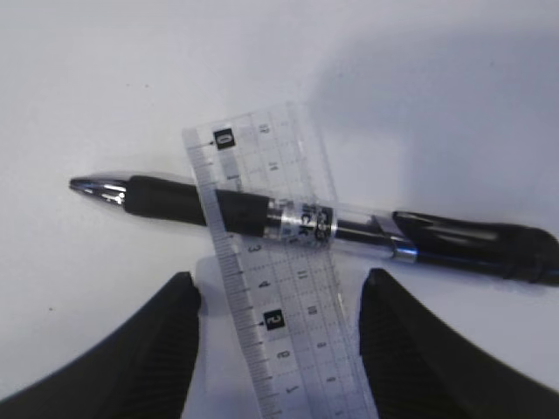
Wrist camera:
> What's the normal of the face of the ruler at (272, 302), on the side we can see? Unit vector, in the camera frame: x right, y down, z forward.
[0.02, 0.04, -1.00]
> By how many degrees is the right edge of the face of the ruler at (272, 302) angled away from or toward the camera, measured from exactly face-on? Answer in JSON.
{"direction": "none", "degrees": 0}
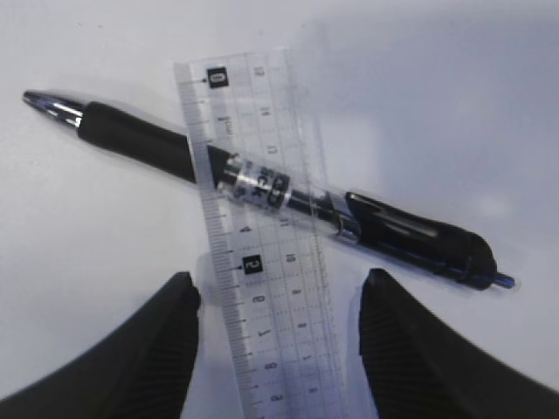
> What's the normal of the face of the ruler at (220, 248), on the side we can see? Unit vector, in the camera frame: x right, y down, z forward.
[0.16, 0.11, -0.98]
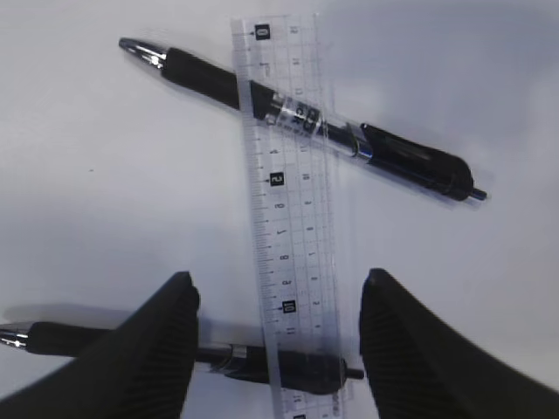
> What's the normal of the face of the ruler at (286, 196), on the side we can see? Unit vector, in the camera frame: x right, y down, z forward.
[0.11, 0.23, -0.97]
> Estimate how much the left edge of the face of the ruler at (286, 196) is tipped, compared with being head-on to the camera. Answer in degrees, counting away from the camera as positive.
-7
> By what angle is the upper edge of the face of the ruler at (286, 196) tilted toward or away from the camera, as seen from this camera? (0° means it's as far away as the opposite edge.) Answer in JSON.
{"direction": "toward", "degrees": 11}
